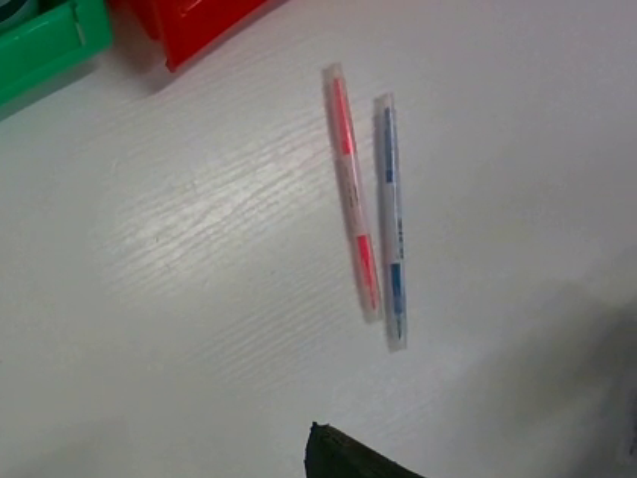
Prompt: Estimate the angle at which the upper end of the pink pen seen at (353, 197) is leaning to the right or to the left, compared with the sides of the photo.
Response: To the left by 10 degrees

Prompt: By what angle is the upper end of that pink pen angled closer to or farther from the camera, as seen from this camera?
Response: Farther from the camera by 5 degrees

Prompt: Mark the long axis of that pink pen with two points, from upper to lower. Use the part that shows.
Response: (331, 65) and (374, 319)

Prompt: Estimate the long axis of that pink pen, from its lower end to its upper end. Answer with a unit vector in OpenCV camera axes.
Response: [-0.19, -0.98, 0.03]

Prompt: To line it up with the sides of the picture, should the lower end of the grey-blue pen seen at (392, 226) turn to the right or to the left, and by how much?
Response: Turn it to the left by 2 degrees

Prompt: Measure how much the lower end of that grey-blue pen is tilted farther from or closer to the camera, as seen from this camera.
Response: Closer to the camera by 6 degrees

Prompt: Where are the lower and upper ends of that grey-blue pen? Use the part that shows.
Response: (396, 348) and (388, 94)

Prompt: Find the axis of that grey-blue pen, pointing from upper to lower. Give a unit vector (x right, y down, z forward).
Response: [0.07, 0.99, -0.10]

